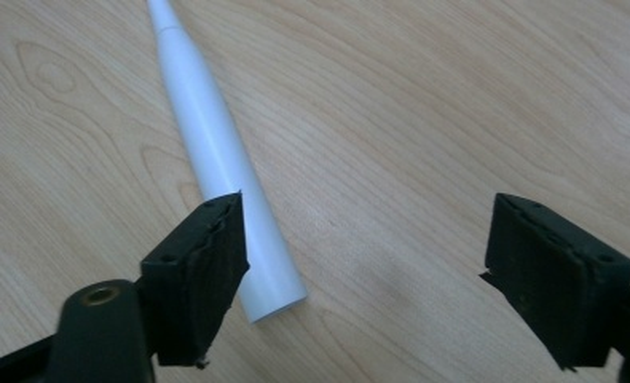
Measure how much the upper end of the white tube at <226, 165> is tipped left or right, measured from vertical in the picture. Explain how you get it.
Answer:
Ends: upper <149, 0>; lower <292, 304>
Result: 25 deg left
